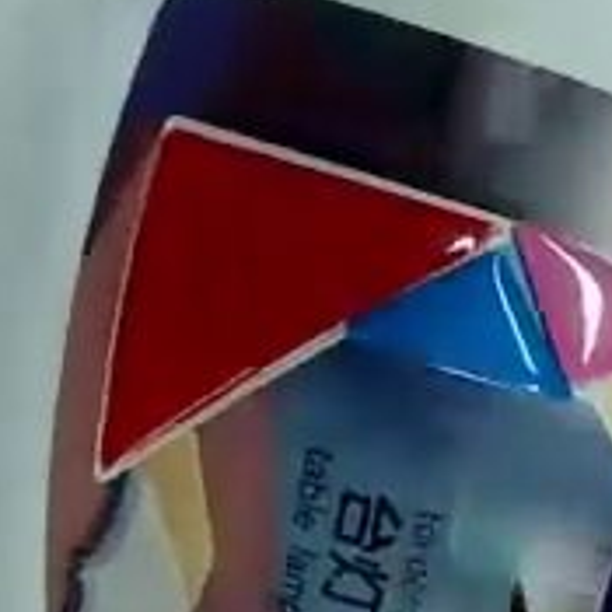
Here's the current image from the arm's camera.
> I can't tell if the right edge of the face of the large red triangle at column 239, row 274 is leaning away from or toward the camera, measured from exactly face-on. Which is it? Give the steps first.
Normal (right, down, forward): (-0.17, 0.08, -0.98)
Result: Toward.
